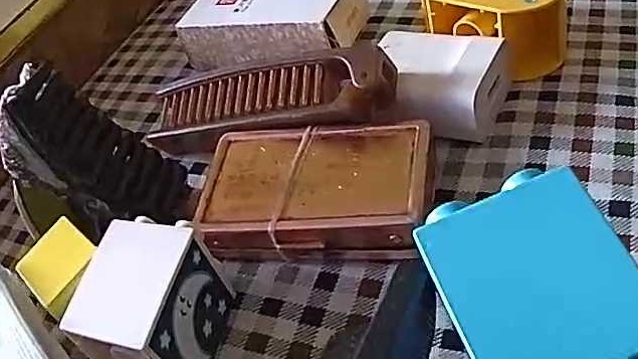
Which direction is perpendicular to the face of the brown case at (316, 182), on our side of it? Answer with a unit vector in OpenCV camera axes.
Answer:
x=-0.29, y=-0.65, z=-0.70
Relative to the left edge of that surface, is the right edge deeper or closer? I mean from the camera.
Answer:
Closer
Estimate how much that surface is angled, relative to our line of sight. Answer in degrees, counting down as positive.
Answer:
-42
